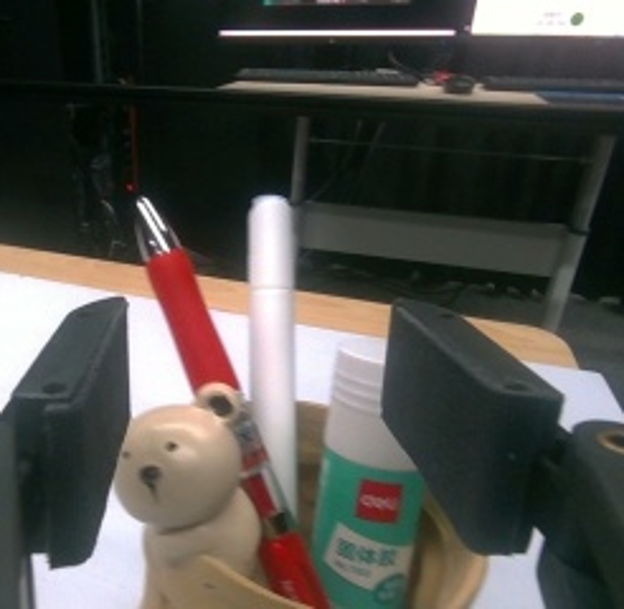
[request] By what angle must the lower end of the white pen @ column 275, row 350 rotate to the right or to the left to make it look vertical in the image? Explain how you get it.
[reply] Ends: lower column 281, row 511; upper column 268, row 196
Result: turn it to the left by 2°
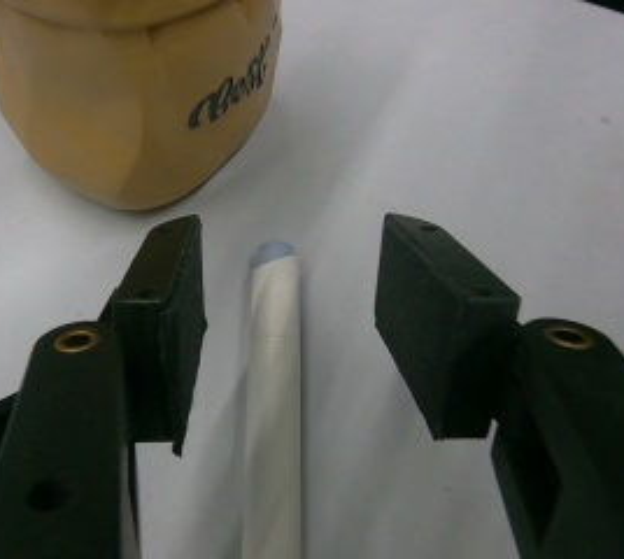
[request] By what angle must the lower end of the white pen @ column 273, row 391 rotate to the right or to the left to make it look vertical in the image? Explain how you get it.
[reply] Ends: lower column 272, row 558; upper column 275, row 243
Result: turn it to the right by 1°
